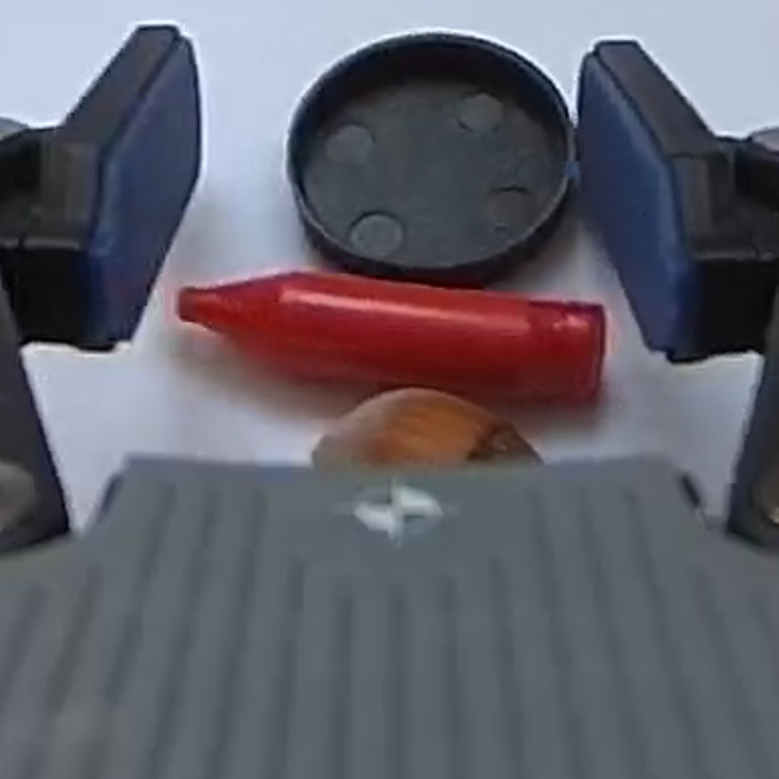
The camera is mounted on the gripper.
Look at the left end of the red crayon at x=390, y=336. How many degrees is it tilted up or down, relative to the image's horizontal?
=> 8° up
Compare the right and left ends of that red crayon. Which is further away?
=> left
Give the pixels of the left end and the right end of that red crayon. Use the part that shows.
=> x=176, y=302 and x=604, y=361
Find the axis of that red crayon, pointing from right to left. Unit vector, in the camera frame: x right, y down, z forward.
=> (-0.98, -0.14, 0.15)
